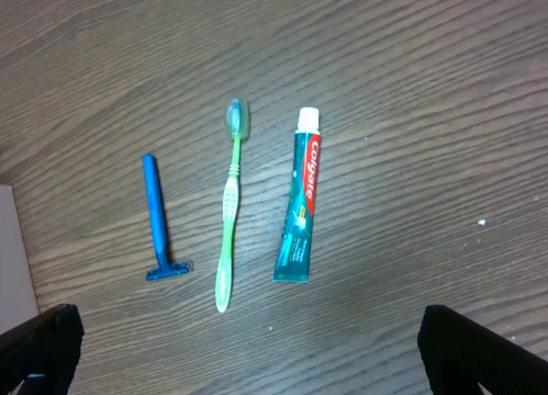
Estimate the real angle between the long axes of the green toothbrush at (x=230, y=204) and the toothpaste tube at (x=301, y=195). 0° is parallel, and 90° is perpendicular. 2 deg
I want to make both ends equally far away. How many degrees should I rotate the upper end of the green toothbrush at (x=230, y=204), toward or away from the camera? turn it 1 deg toward the camera
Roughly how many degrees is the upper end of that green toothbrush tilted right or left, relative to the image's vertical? 5 deg right
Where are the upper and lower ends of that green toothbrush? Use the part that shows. (x=240, y=98) and (x=220, y=312)
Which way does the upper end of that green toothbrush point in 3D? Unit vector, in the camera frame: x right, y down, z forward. [0.09, -1.00, 0.05]
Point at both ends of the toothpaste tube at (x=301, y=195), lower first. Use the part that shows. (x=292, y=282) and (x=310, y=107)
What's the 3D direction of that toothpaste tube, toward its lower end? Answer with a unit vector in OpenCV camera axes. [-0.11, 0.99, -0.02]
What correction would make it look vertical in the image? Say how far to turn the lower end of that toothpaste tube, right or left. turn it 6 deg right
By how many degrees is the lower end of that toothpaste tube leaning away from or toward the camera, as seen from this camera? 2 deg toward
